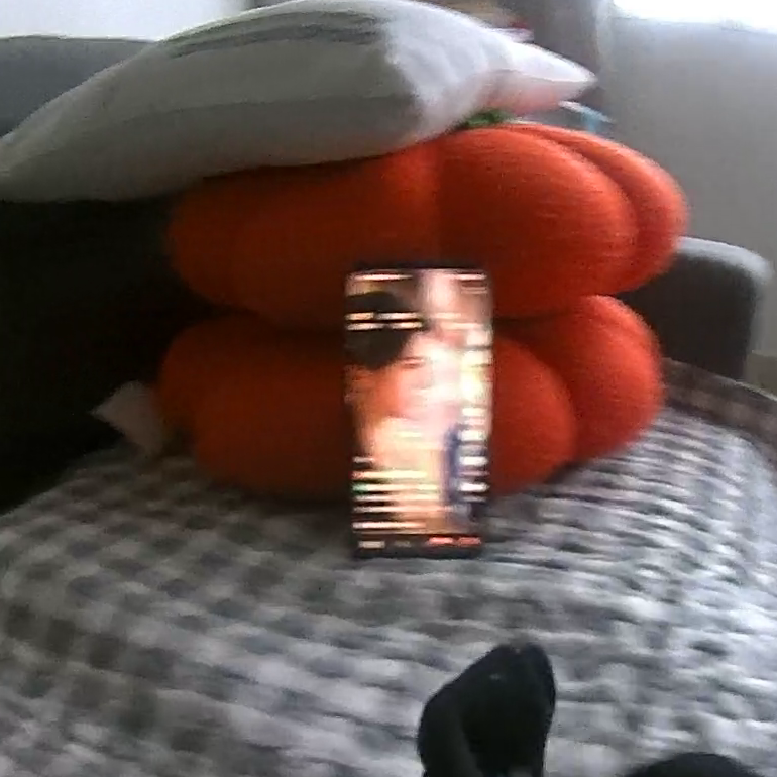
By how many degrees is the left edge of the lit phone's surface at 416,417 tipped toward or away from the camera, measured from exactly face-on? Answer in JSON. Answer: {"direction": "none", "degrees": 0}
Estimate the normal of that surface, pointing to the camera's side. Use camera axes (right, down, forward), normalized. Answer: [-0.03, -0.01, -1.00]
